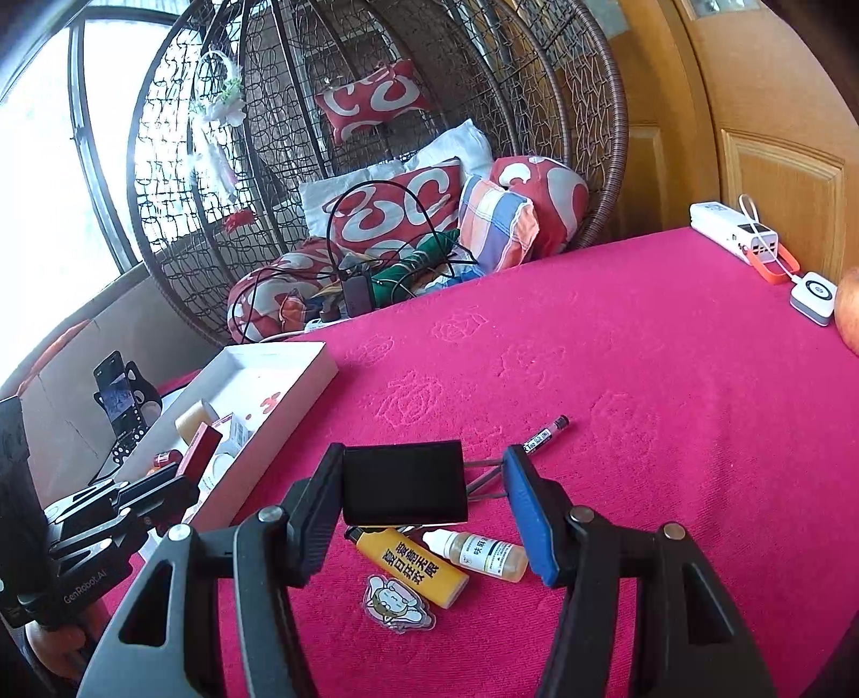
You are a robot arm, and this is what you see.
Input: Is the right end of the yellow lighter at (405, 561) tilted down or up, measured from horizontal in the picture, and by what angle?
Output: 34° down
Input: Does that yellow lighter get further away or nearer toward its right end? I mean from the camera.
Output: Nearer
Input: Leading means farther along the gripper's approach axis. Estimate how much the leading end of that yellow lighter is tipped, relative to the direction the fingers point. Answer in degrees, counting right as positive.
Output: -52
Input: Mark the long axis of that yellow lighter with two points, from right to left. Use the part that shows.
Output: (459, 595) and (353, 523)
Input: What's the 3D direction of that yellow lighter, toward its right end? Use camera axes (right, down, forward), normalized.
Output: (0.79, 0.24, -0.56)
